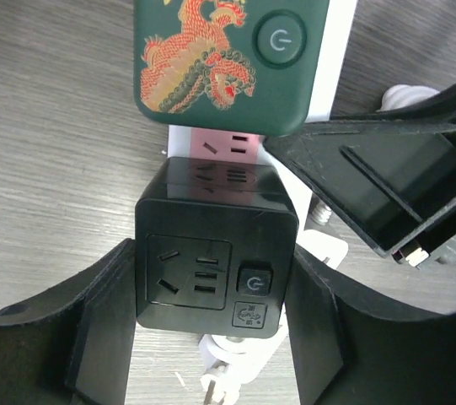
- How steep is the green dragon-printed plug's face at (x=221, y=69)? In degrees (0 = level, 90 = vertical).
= 19 deg.
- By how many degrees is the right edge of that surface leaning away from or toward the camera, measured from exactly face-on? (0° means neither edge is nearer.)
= 4 deg toward the camera.
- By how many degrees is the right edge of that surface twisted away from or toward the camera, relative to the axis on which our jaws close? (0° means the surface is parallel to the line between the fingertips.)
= 5 deg toward the camera.
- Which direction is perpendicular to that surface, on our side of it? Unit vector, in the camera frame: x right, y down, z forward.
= (-0.06, 0.41, -0.91)
